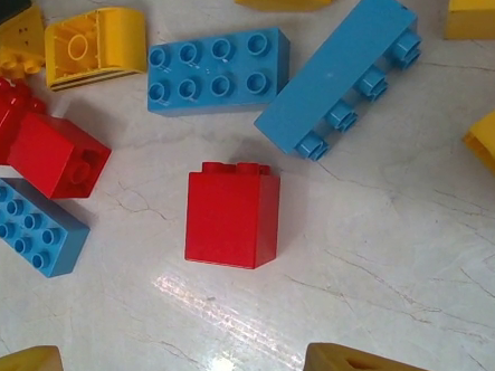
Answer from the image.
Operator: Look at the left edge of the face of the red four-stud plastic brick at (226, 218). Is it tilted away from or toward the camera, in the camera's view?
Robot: away from the camera
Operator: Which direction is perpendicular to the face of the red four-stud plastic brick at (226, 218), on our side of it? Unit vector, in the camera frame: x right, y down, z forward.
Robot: [-0.33, -0.02, -0.94]
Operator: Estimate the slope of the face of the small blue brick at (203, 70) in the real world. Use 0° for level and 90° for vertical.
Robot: 2°
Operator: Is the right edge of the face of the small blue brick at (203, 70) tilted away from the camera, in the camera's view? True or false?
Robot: false
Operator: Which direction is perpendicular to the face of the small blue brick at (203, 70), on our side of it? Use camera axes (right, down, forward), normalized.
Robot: [-0.33, -0.05, -0.94]
